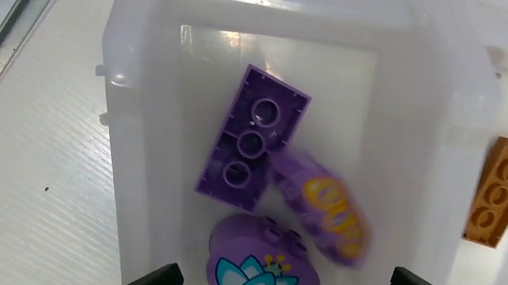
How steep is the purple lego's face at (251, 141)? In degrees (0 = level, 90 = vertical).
3°
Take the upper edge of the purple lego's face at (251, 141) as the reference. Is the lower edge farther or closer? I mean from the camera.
Farther
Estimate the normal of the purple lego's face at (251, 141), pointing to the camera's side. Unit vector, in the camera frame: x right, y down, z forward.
(-0.01, 0.16, -0.99)
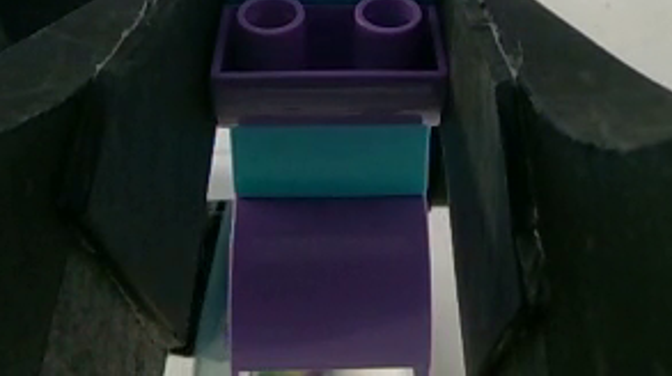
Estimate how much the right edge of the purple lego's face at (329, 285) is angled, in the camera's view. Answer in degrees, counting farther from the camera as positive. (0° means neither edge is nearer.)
-1
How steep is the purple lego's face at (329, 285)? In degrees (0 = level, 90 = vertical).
72°
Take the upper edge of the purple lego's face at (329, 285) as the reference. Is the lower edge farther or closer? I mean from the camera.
Farther
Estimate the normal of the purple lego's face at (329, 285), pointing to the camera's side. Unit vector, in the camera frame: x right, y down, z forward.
(-0.02, 0.20, -0.98)
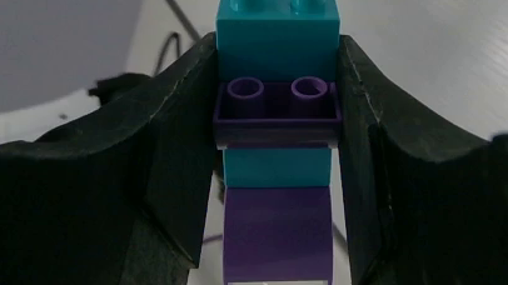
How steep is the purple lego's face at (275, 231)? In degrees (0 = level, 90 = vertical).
56°
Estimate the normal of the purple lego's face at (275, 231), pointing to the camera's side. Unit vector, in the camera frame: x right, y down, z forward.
(-0.02, -0.01, -1.00)
